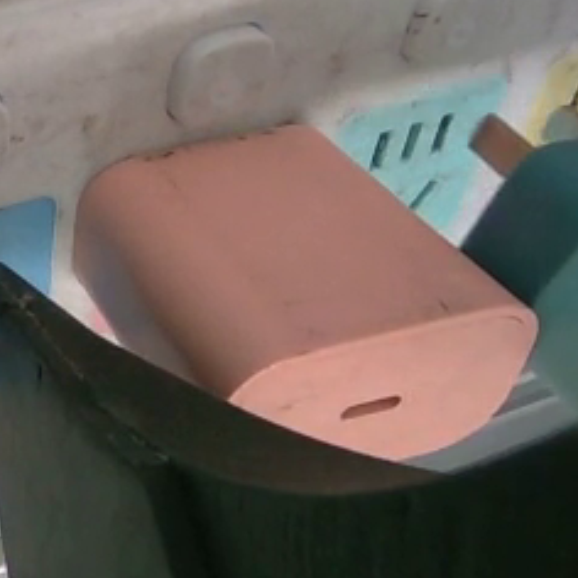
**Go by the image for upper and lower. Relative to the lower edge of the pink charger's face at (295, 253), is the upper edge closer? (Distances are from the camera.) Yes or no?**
no

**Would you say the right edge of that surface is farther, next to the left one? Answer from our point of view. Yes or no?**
yes

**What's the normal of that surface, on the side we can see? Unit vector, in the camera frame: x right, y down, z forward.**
[0.19, -0.72, -0.67]

